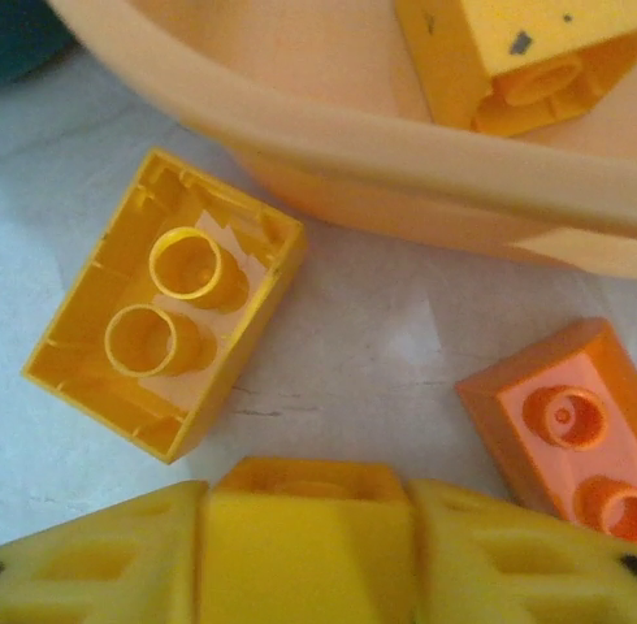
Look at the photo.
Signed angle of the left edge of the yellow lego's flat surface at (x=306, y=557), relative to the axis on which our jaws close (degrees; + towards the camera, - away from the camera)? 2
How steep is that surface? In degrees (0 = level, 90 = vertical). 7 degrees
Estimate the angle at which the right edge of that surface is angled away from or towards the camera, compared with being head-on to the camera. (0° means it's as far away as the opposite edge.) Away from the camera by 2 degrees
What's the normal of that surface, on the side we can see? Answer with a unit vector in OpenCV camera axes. x=0.06, y=-0.18, z=-0.98
